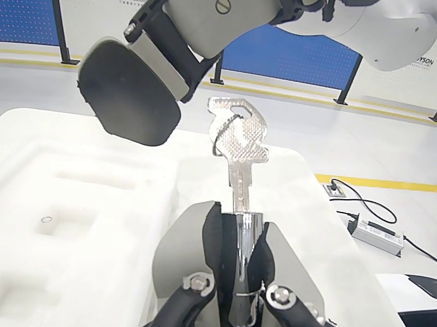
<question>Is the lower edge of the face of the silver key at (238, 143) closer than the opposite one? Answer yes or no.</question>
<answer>Yes</answer>
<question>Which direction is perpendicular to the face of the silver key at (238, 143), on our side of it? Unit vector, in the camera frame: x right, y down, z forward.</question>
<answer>[-0.09, -0.24, -0.97]</answer>
